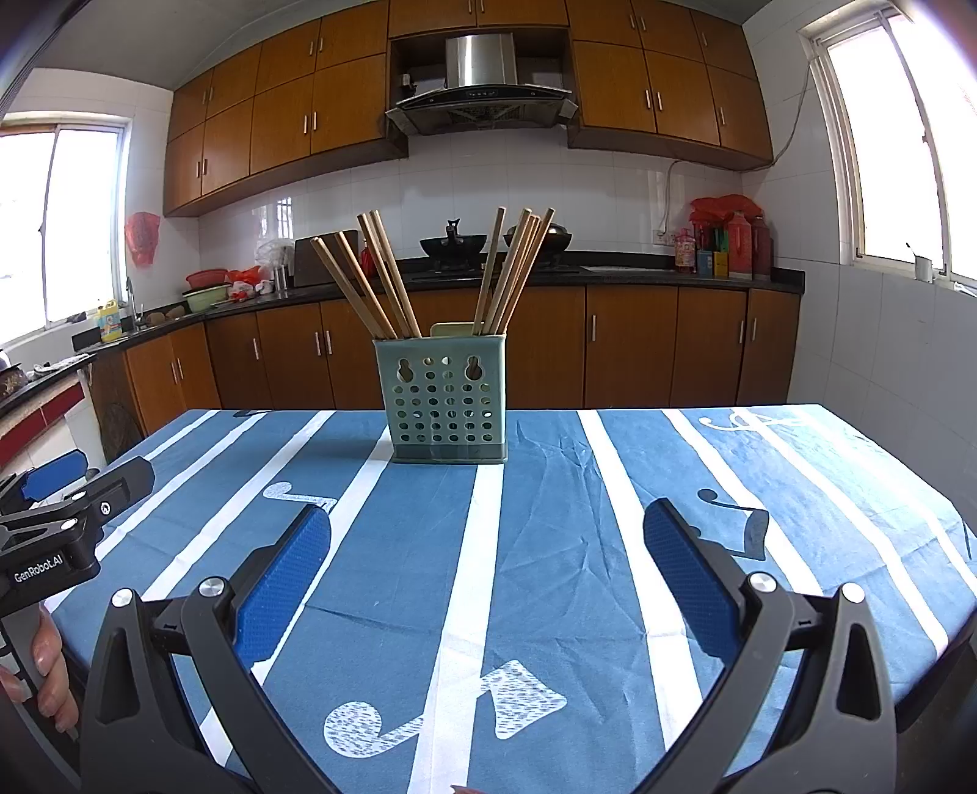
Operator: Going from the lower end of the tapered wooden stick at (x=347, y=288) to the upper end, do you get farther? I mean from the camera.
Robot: No.
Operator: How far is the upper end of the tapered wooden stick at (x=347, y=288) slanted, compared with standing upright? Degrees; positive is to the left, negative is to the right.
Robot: 28
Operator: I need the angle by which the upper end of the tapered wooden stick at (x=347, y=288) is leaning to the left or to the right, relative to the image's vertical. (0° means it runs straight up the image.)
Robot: 34 deg left.
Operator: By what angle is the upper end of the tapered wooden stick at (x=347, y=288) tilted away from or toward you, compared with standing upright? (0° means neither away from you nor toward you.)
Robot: 16 deg toward.
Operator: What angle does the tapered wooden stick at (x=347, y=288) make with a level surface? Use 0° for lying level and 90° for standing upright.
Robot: 59 deg.
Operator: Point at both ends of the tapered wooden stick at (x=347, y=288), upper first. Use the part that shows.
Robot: (x=313, y=237) and (x=381, y=339)
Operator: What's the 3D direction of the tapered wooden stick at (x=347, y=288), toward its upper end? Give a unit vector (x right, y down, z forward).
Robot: (-0.37, -0.65, -0.66)
